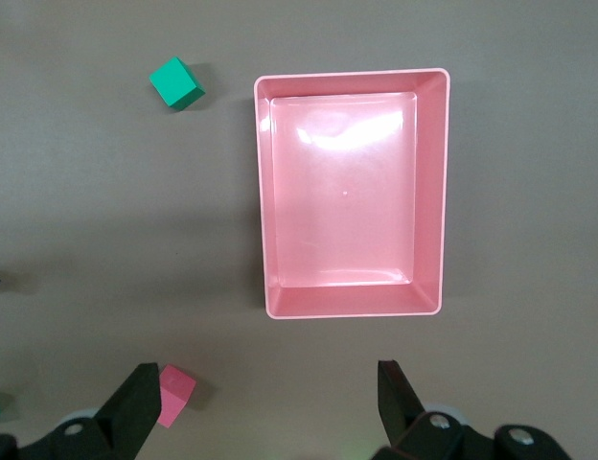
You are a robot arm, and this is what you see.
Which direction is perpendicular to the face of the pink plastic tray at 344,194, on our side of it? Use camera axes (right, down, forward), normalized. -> x=-0.03, y=0.20, z=-0.98
